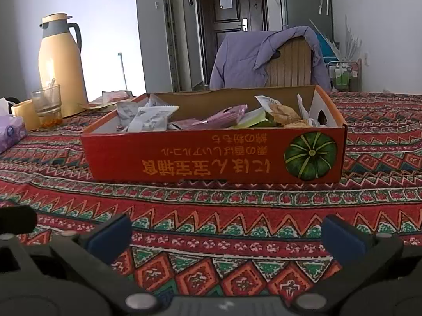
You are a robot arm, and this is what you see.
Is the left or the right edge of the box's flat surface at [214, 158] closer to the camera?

The right edge.

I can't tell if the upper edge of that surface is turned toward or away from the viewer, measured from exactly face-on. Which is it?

Toward the viewer.

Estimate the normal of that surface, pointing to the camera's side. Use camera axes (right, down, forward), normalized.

[-0.19, 0.47, -0.86]

